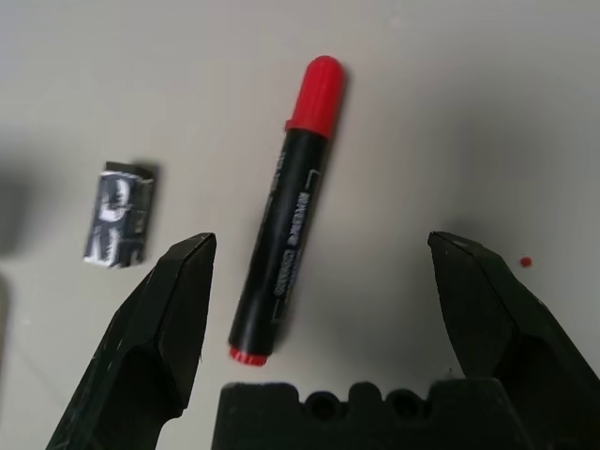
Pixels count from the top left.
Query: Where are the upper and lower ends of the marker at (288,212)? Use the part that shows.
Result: (330,56) and (247,365)
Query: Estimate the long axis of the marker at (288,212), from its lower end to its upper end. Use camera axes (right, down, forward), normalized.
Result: [0.26, -0.97, 0.01]
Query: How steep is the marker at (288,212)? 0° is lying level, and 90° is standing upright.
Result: 0 deg
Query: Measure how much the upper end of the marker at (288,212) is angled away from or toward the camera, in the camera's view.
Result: 2 deg away from the camera
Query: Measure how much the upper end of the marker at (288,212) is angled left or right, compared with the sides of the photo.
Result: 15 deg right
